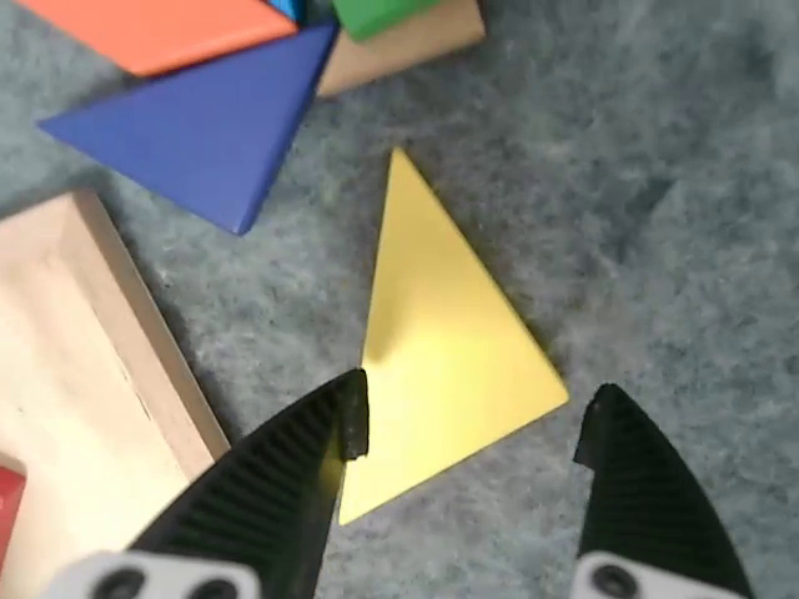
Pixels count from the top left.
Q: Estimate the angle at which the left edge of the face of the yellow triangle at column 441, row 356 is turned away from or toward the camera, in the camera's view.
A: 5 deg away from the camera.
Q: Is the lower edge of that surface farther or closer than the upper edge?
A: Farther.
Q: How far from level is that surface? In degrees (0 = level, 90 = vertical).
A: 2 deg.
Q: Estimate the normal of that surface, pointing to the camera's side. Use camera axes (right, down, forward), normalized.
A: [-0.14, 0.33, -0.93]
